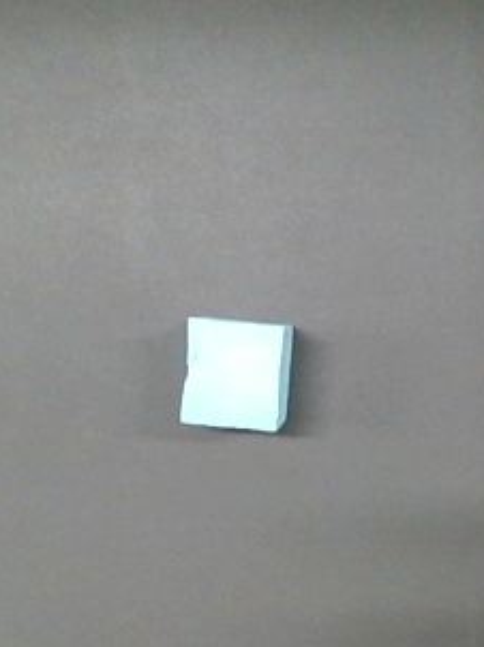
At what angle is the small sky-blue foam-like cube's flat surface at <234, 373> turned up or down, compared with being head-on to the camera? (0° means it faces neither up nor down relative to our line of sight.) down by 4 deg
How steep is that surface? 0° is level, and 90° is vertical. 2 deg
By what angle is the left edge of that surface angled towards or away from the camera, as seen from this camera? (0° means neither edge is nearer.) away by 11 deg
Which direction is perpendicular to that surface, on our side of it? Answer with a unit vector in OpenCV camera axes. x=-0.18, y=0.01, z=-0.98
